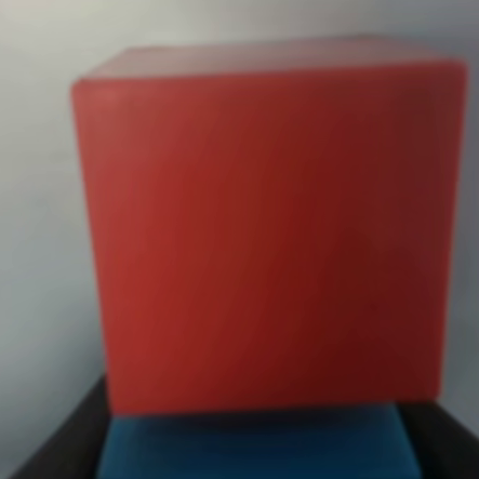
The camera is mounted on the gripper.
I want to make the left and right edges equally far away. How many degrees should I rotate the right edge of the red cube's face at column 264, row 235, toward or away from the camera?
Turn it toward the camera by 7°
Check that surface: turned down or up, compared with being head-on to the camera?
Down
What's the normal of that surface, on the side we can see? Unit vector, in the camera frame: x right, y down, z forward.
[0.07, 0.36, -0.93]
